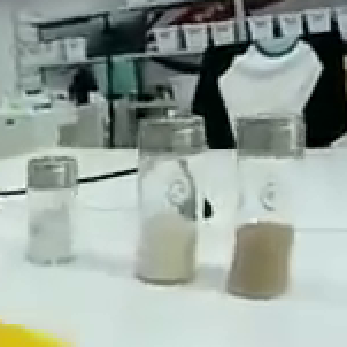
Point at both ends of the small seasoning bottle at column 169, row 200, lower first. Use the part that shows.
column 166, row 283 and column 167, row 117

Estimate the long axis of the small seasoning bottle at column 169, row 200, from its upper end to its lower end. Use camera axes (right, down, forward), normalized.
[0.04, 0.99, 0.16]

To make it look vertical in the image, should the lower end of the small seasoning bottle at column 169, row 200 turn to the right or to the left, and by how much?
0°

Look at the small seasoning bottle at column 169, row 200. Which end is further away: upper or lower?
lower

